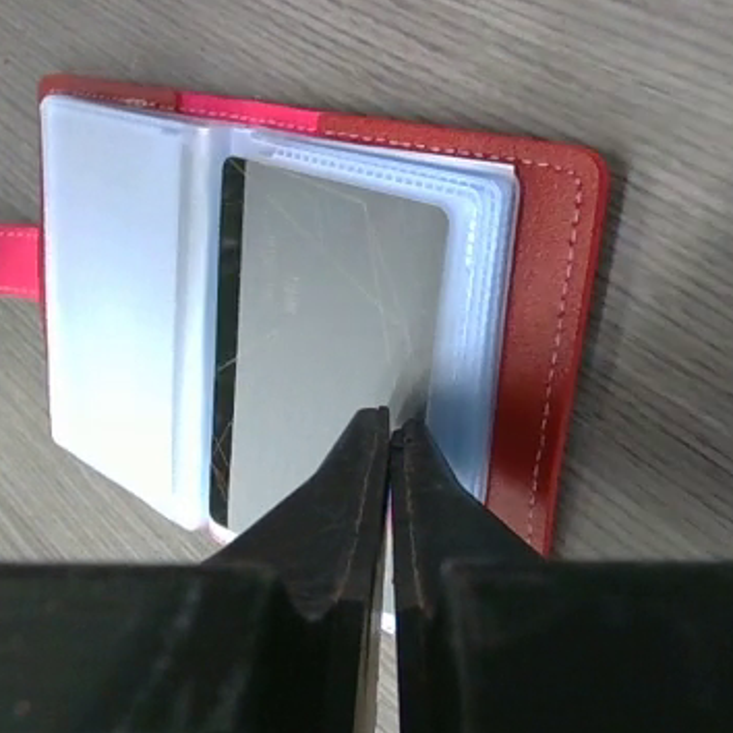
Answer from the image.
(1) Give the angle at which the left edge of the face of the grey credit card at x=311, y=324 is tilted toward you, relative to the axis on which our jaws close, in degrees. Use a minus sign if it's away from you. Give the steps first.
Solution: Normal (right, down, forward): [-0.61, 0.22, -0.76]
Line between the fingertips: [1.00, 0.01, -0.04]
Result: -35
